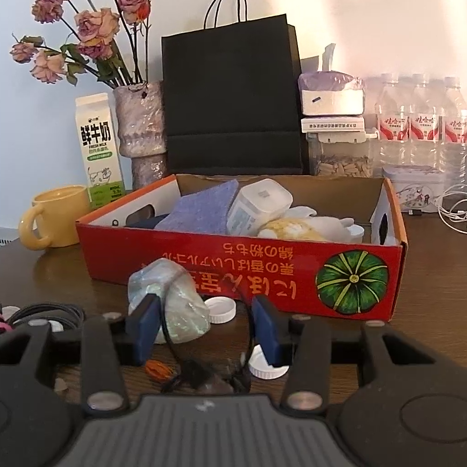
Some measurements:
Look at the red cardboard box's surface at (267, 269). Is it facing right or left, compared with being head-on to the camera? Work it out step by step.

Normal (right, down, forward): [-0.35, 0.41, -0.84]
Result: left

